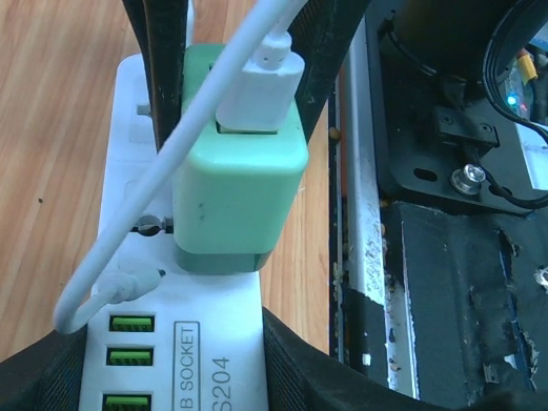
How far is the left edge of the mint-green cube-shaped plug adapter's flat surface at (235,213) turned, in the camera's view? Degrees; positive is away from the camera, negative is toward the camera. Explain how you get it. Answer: Normal (right, down, forward): x=0.10, y=0.78, z=-0.62
Result: -5
